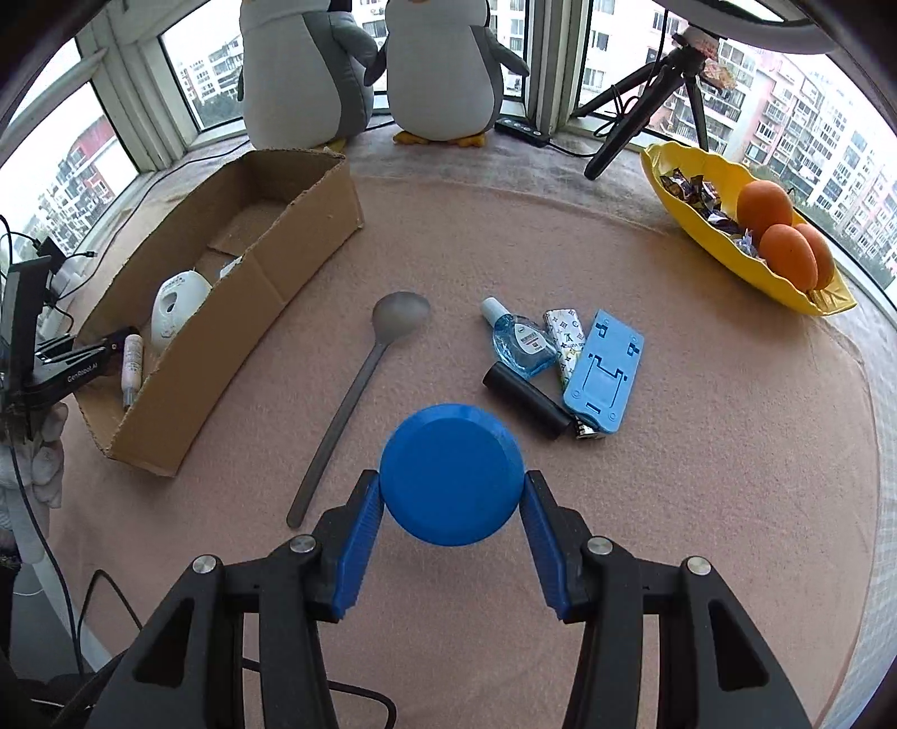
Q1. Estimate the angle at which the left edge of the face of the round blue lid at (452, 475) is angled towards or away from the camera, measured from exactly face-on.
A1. away by 1 deg

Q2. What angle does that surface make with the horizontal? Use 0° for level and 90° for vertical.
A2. 16 deg

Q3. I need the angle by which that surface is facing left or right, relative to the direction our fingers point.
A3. left by 1 deg

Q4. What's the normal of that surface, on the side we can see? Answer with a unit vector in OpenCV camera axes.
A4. [-0.02, -0.19, -0.98]

